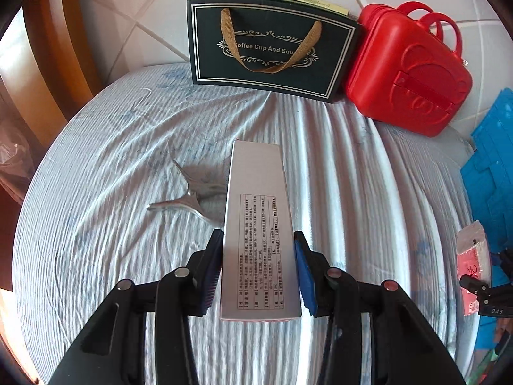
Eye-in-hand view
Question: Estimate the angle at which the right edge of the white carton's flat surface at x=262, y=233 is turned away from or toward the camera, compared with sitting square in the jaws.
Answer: away by 5°

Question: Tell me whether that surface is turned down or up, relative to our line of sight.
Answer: up

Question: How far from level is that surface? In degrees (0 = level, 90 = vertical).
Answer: 11°

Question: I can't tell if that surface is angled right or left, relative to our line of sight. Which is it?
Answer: right

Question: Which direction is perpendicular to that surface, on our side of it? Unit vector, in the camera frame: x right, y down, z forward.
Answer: x=0.10, y=-0.62, z=-0.78

